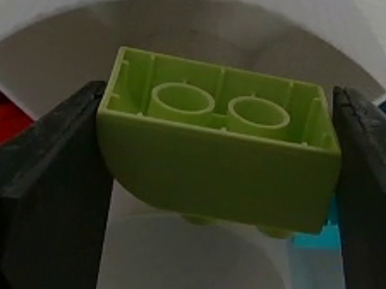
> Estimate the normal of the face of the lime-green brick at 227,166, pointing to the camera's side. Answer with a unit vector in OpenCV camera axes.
(-0.12, 0.60, -0.79)
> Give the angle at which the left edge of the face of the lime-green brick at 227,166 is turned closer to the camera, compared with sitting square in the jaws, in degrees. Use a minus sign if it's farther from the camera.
-2
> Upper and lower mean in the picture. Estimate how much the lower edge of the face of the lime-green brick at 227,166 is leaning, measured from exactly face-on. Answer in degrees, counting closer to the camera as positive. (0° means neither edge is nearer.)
-39
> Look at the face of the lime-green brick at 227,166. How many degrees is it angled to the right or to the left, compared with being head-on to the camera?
5° left.
